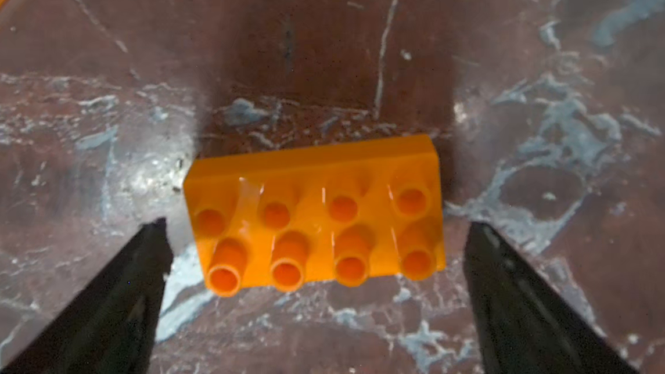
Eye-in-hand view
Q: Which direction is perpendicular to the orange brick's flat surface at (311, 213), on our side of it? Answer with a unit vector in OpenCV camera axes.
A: x=-0.03, y=0.48, z=-0.88
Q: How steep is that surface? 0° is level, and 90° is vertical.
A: 8°
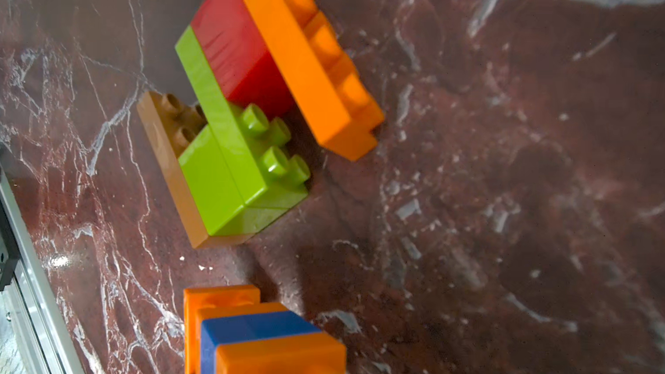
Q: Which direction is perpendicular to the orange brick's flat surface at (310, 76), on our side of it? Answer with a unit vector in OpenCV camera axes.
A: x=-0.34, y=-0.07, z=-0.94
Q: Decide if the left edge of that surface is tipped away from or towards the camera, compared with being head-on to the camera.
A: away
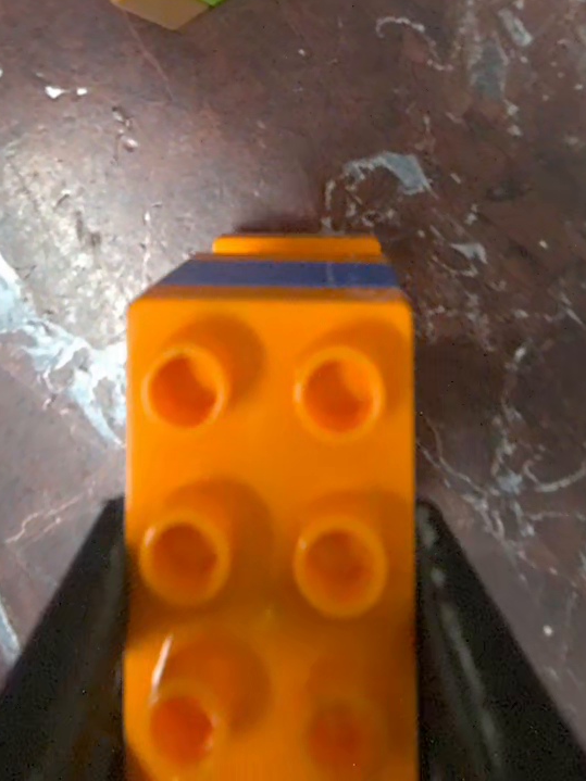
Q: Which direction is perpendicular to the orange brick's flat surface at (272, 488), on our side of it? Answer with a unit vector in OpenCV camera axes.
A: x=-0.03, y=0.21, z=-0.98
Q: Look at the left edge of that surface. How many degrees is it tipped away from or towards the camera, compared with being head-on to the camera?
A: 3° away
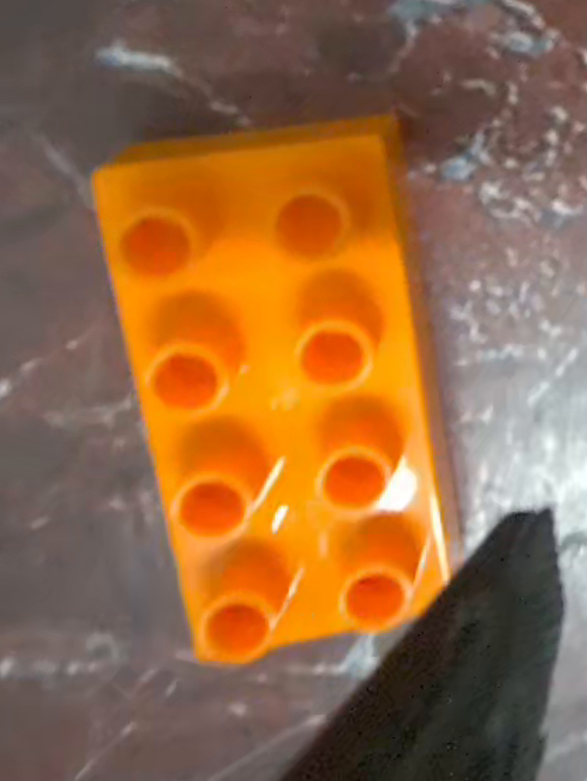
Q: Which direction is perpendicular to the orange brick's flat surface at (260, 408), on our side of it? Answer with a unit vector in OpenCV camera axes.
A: x=-0.24, y=0.50, z=-0.83
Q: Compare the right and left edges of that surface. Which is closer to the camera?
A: right
